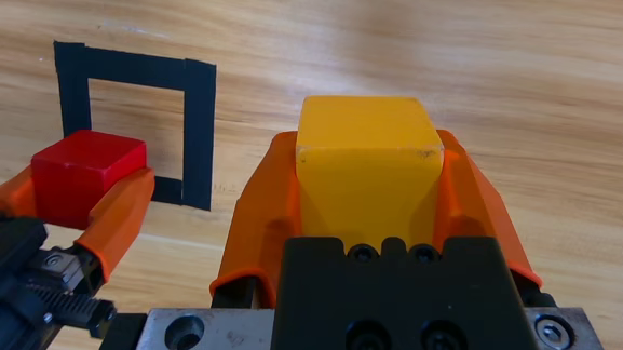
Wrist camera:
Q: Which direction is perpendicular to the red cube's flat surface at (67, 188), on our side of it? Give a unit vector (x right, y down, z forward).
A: (-0.13, 0.44, -0.89)
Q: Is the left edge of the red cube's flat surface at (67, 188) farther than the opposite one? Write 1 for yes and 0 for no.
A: 1
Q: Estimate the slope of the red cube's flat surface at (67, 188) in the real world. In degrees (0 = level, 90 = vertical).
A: 1 degree
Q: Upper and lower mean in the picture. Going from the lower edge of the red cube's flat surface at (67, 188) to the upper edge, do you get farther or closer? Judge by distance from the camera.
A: closer
